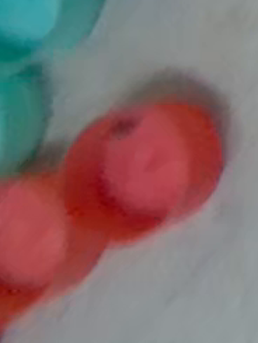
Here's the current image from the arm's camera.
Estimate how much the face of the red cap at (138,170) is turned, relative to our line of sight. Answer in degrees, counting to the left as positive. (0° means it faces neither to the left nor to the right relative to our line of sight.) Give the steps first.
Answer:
Normal (right, down, forward): x=-0.72, y=0.17, z=-0.68
Result: 47
